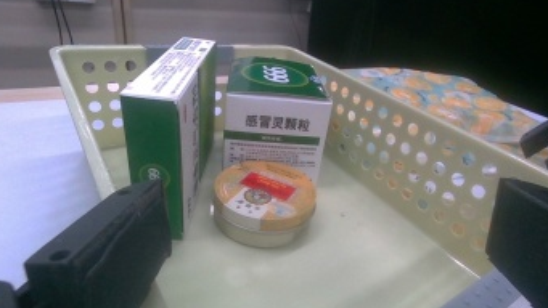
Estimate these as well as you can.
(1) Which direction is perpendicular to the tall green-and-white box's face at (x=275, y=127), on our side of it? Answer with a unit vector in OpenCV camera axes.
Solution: (0.08, 0.50, -0.86)
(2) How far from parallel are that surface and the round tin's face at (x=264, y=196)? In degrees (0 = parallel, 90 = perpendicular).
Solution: 88 degrees
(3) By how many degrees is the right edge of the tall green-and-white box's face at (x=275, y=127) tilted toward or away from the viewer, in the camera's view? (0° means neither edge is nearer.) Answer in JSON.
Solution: {"direction": "away", "degrees": 5}
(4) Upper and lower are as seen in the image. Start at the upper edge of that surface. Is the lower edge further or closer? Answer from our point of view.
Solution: further
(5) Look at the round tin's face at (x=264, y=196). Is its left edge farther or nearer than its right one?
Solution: nearer
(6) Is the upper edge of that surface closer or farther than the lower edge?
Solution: farther
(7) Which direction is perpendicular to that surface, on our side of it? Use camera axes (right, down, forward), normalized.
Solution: (0.11, -0.85, -0.52)
